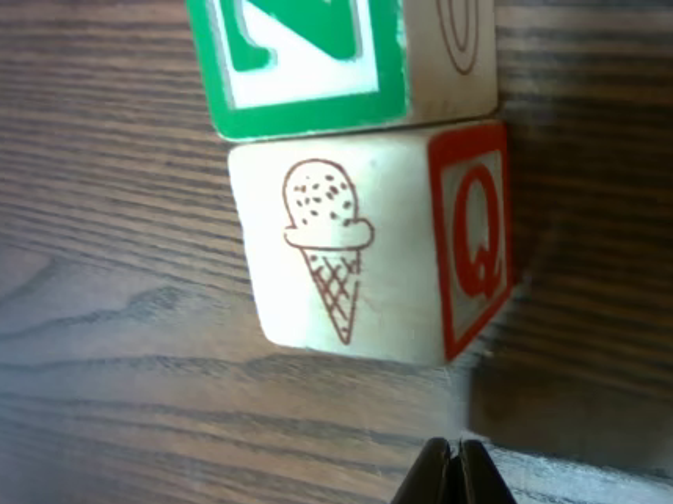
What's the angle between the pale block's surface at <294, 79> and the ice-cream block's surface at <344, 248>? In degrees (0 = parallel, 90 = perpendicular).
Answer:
2°
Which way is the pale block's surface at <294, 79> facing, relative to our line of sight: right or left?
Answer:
left
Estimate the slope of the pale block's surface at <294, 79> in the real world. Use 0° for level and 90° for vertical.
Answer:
1°
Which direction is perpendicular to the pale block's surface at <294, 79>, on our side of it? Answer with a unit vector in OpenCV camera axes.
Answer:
x=-0.56, y=0.28, z=-0.78
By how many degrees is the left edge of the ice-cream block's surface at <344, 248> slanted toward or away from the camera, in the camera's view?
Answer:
away by 33°
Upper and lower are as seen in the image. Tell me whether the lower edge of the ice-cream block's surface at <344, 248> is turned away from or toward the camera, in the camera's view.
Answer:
away
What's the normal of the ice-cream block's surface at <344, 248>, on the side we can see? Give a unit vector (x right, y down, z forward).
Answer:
x=-0.53, y=0.29, z=-0.80
